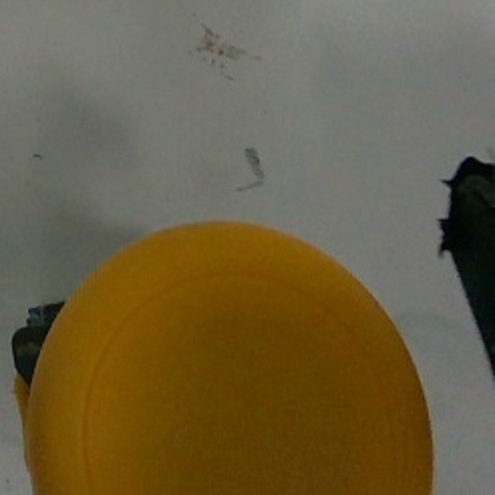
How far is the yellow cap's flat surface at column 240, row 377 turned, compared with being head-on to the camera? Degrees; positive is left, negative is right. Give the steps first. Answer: Normal (right, down, forward): (0.22, -0.10, -0.97)
Result: -12
